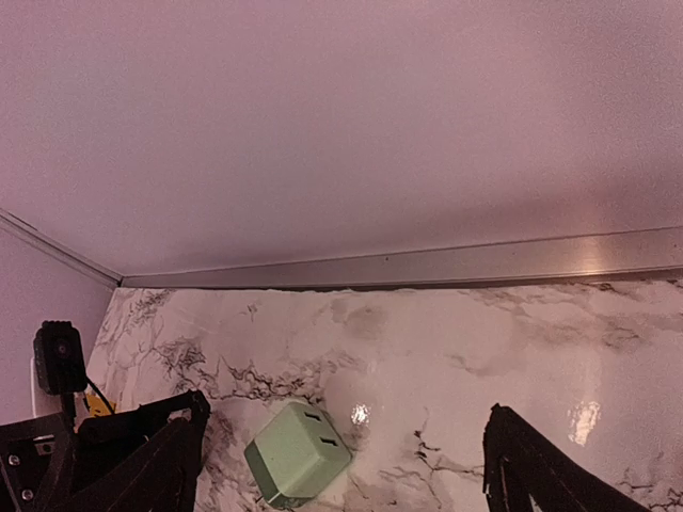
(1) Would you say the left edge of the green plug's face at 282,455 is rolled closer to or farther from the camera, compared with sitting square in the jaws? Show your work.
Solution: Normal (right, down, forward): (-0.57, -0.49, -0.66)
Line between the fingertips: (1.00, -0.01, 0.02)
Result: farther from the camera
